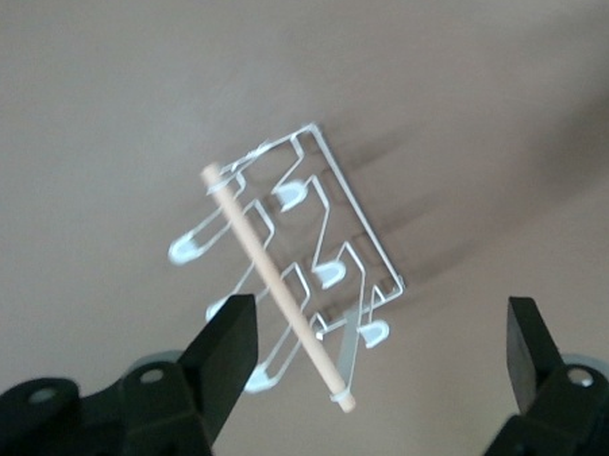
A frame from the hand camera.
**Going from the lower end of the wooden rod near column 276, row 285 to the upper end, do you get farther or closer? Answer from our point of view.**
Closer

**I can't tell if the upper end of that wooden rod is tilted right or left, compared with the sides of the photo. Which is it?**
Left

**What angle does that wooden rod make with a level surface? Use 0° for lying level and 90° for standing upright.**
0°

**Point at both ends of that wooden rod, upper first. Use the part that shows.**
column 206, row 167 and column 351, row 410

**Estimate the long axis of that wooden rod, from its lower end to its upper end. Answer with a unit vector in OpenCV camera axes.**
x=-0.49, y=-0.85, z=-0.19

